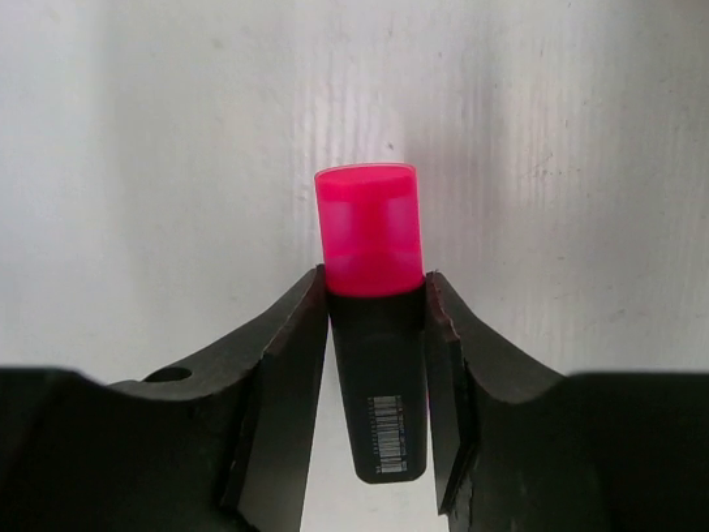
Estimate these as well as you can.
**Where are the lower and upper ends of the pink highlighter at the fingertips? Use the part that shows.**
(391,481) and (362,164)

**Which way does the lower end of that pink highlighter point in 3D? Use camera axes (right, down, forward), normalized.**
(0.10, 0.91, 0.41)

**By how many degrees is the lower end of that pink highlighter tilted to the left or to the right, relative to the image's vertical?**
5° to the right.

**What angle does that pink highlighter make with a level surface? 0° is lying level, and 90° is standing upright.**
10°.

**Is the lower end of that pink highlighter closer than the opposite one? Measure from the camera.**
No.

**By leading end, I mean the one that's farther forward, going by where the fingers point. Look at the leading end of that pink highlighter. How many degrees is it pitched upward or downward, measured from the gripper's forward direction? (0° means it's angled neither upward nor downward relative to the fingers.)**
60° upward.

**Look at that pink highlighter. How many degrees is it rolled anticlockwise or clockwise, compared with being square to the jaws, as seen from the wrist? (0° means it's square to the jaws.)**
5° anticlockwise.

